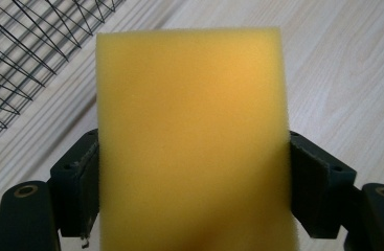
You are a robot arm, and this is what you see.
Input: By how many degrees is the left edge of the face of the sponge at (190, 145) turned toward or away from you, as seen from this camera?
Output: Toward by 6°.
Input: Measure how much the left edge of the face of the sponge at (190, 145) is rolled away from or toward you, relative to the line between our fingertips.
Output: Toward by 1°.
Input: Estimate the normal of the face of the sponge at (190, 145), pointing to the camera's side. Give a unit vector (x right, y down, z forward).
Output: (0.11, -0.02, -0.99)
